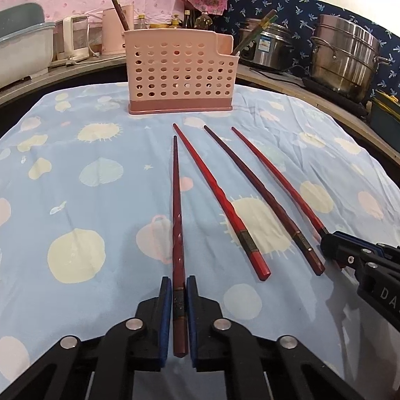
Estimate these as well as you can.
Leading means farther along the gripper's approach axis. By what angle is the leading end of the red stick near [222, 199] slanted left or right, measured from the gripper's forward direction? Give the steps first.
Ends: upper [173, 123]; lower [267, 279]
Axis, lower to upper (right, down, forward): (-0.33, -0.66, 0.68)
Fingers: (-0.11, -0.14, 0.98)
Result: 18° left
